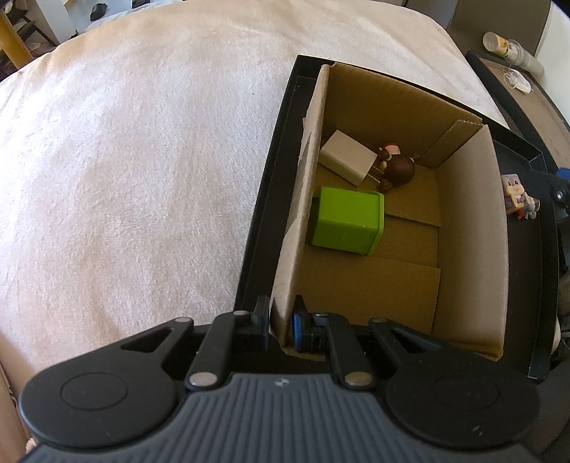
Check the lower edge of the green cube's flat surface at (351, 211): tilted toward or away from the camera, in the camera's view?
toward
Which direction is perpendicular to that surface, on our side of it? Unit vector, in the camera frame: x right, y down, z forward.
x=0.01, y=-0.30, z=-0.95
